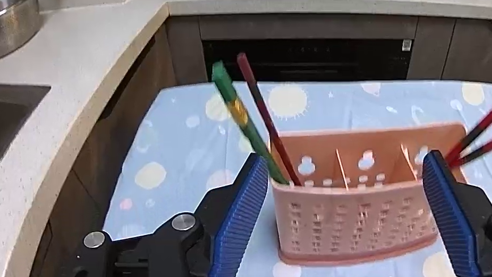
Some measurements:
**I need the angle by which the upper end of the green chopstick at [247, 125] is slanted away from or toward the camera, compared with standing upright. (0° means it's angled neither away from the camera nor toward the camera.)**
Away by 2°

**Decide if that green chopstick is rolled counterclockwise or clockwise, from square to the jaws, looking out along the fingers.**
Counterclockwise

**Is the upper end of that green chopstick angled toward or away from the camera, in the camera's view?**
Toward

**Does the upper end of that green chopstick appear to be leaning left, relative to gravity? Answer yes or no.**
Yes

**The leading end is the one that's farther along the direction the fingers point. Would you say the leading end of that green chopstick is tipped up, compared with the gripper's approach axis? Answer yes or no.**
No

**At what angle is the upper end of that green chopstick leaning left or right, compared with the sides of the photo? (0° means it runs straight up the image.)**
Left by 31°

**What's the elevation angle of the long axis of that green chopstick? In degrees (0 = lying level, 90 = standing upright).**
71°

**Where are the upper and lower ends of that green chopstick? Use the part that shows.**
[212, 64] and [284, 185]

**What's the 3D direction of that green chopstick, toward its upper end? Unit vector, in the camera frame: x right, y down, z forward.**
x=-0.41, y=-0.66, z=-0.63

